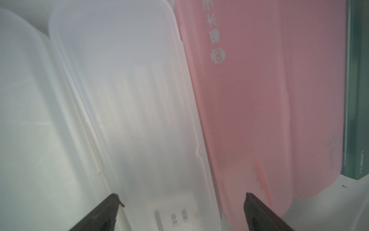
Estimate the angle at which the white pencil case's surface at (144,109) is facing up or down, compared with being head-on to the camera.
5° down
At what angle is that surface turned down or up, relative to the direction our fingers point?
17° up
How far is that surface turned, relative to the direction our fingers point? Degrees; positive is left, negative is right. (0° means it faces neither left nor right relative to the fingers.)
-11
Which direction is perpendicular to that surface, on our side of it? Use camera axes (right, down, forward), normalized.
x=0.20, y=0.13, z=-0.97
